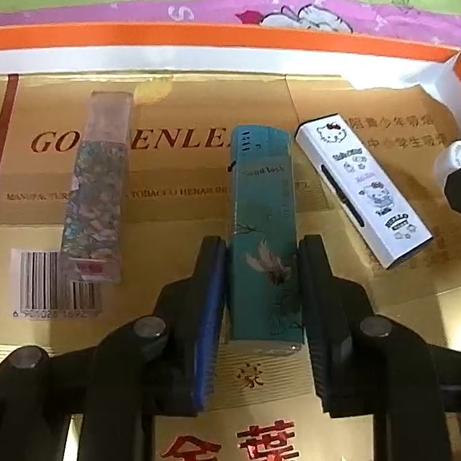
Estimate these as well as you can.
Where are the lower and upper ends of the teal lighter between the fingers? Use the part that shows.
(266, 345) and (260, 124)
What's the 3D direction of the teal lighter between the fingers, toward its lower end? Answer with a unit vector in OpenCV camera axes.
[-0.02, 0.90, -0.44]
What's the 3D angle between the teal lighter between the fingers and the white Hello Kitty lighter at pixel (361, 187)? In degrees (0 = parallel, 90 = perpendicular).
29°
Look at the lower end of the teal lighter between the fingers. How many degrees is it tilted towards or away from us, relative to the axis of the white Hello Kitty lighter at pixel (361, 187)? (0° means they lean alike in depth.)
towards us by 8°
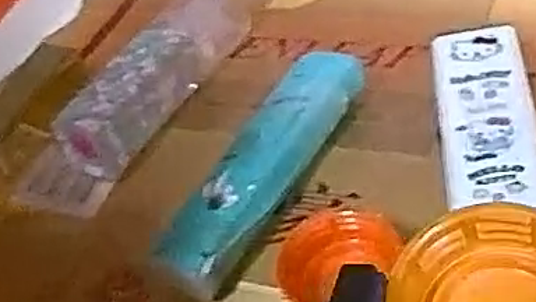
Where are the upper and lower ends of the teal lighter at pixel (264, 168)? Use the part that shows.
(351, 52) and (180, 285)
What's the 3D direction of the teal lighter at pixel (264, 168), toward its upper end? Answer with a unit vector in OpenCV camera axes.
[0.53, -0.70, 0.47]
